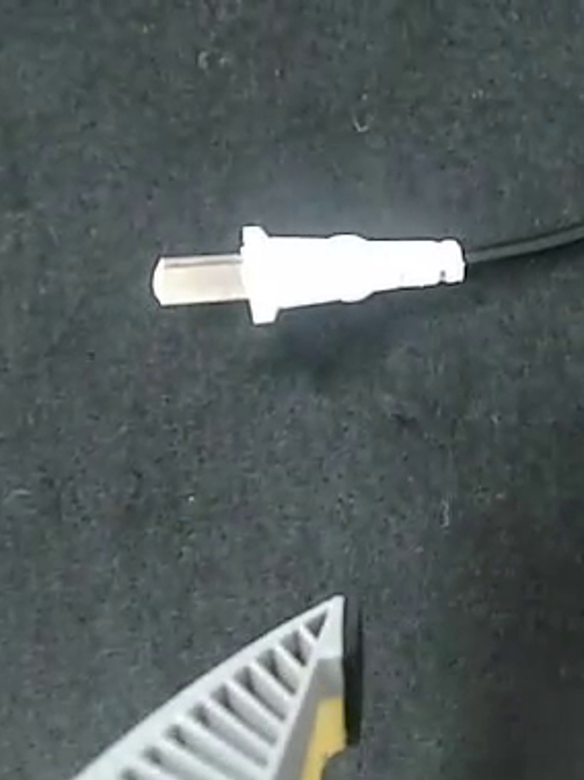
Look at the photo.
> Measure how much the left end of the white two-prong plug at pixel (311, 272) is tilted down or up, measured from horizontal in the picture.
Down by 4°.
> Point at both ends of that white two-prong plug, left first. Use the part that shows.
(152, 282) and (465, 261)
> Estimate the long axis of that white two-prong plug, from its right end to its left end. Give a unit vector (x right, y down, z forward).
[-1.00, 0.09, 0.02]
